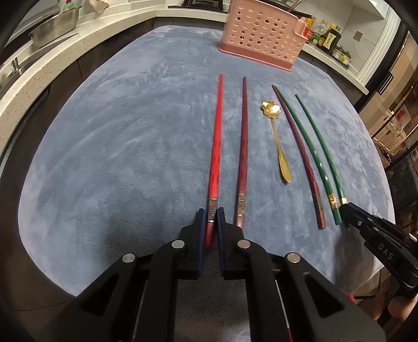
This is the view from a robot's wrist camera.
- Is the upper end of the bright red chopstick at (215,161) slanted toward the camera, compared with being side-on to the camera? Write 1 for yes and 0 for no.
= 0
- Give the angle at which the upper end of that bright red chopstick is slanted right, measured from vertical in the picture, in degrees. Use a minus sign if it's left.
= 4
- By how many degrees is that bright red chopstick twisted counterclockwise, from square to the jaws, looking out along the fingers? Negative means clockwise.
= -6
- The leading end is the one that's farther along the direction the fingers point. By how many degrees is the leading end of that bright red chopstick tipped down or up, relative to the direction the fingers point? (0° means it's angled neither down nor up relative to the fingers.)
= Up by 47 degrees.
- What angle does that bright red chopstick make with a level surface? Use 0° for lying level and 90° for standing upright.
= 0 degrees.
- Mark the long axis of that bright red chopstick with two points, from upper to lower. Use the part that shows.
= (221,74) and (208,248)
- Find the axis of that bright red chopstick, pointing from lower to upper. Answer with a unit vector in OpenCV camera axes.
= [0.08, -0.88, 0.47]
